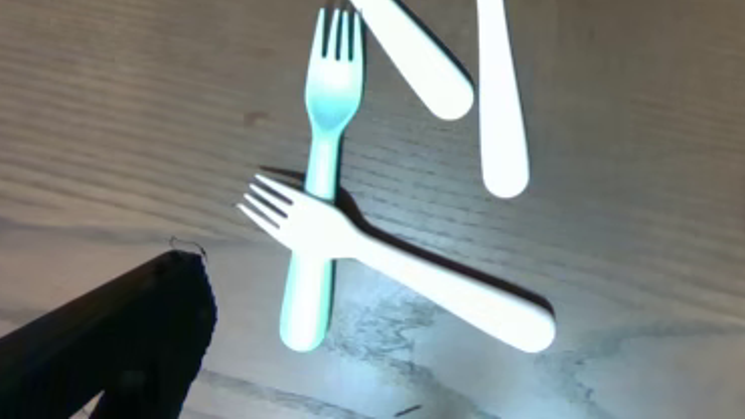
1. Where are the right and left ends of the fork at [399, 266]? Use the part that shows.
[554, 337] and [244, 194]
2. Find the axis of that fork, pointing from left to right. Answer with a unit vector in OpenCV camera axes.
x=0.90, y=0.44, z=0.03
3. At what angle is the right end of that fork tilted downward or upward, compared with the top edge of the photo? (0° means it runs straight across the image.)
Downward by 25°.
